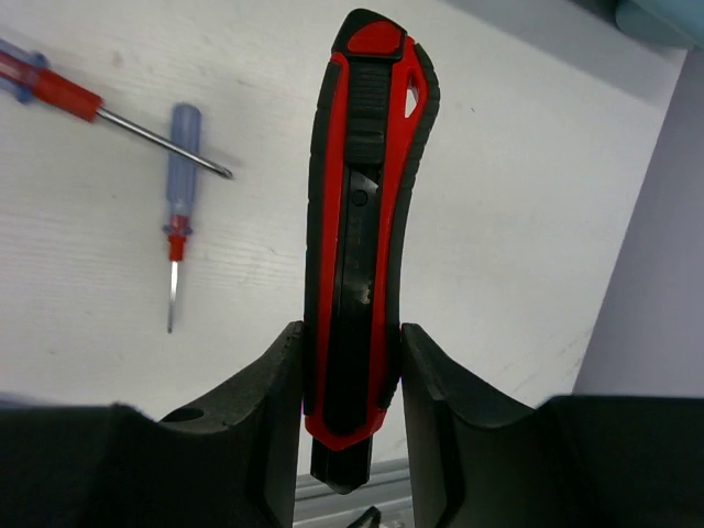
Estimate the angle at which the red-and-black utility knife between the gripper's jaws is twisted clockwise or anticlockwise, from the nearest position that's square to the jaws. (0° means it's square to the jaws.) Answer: clockwise by 8 deg
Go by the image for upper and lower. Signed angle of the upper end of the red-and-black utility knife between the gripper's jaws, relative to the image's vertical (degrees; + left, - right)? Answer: -6
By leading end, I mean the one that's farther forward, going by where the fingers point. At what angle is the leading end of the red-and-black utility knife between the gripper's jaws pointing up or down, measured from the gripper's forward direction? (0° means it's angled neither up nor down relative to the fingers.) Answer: up by 48 deg
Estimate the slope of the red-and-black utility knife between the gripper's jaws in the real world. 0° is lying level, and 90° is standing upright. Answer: 8 deg
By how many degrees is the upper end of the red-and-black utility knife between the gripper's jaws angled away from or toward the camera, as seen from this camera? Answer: toward the camera by 6 deg
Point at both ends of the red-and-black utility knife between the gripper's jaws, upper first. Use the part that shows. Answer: column 381, row 11 and column 333, row 491
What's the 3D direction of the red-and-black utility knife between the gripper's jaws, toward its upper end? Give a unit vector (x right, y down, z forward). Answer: (0.10, -0.99, -0.10)
